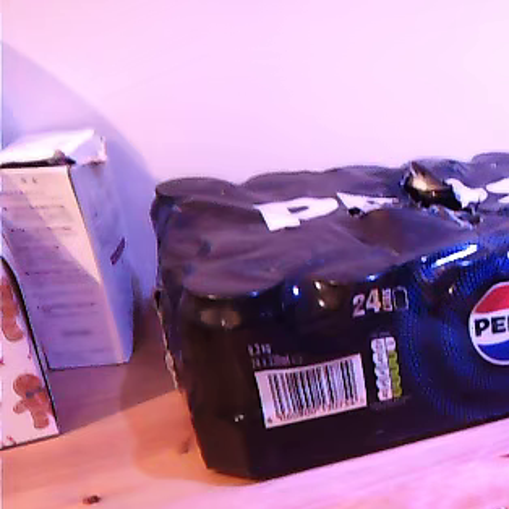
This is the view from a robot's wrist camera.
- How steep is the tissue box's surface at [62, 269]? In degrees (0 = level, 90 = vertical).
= 88°
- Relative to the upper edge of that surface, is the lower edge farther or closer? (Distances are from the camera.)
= farther
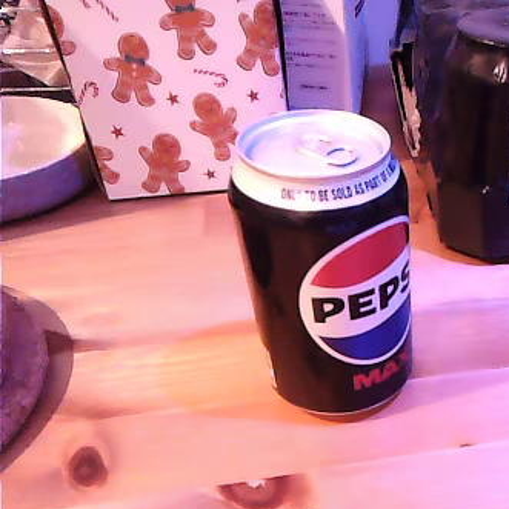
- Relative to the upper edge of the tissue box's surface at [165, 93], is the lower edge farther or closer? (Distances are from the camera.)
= farther
